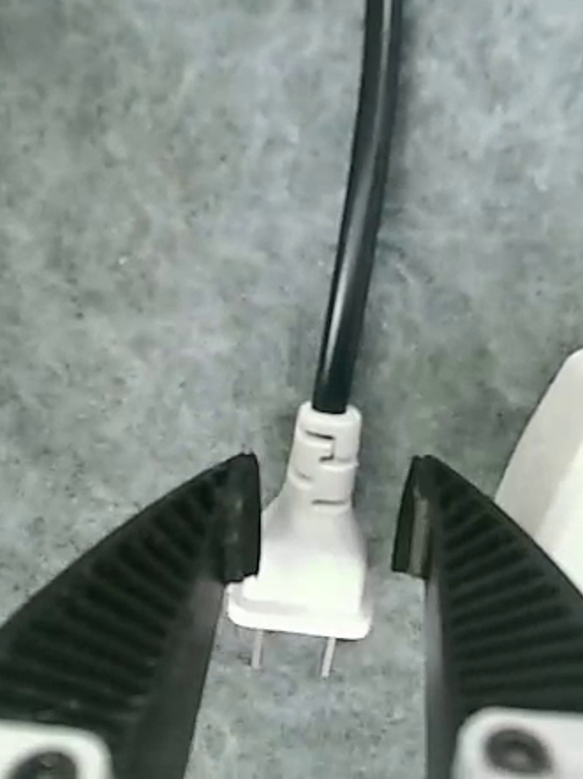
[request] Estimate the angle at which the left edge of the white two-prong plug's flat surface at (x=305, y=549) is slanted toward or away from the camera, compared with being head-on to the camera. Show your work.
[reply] Normal (right, down, forward): (-0.13, 0.35, -0.93)
Result: 8 degrees away from the camera
